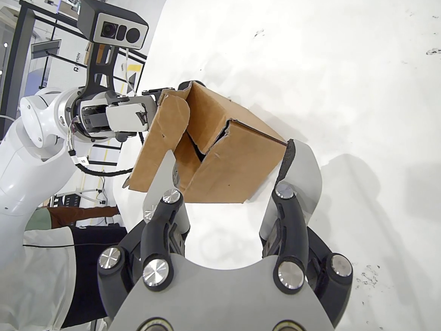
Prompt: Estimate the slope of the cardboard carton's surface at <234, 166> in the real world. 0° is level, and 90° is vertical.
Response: 79 deg

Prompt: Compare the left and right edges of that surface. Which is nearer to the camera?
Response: left

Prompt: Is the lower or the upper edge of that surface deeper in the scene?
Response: lower

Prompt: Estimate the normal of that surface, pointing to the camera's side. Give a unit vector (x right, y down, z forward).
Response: x=0.31, y=0.67, z=-0.68

